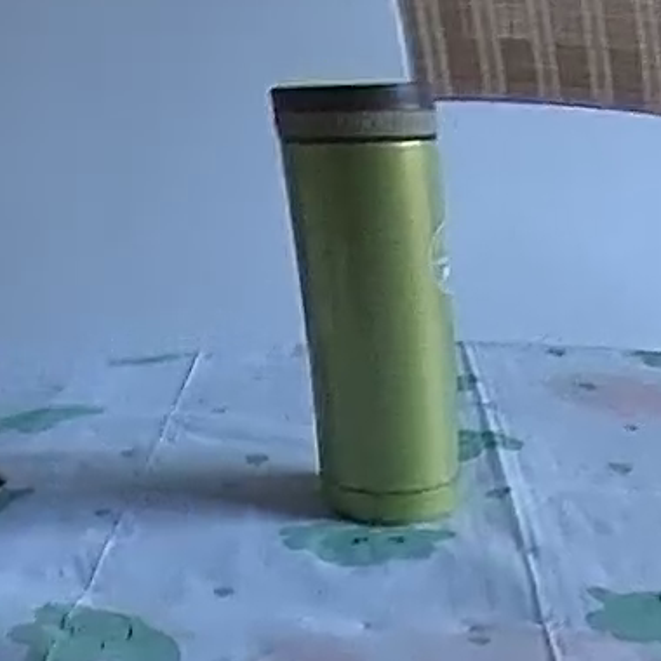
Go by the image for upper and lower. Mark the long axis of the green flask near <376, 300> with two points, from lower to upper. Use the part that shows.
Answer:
<398, 522> and <343, 84>
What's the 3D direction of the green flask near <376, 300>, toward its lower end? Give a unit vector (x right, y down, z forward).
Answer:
x=0.09, y=0.97, z=0.23
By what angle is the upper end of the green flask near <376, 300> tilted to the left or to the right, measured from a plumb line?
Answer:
1° left.
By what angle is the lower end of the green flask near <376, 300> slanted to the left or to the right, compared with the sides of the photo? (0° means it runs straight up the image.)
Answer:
7° right.
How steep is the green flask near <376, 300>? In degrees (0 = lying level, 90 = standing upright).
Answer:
88°.
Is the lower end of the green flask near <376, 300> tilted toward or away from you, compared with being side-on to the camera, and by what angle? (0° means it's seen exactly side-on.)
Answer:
12° away.
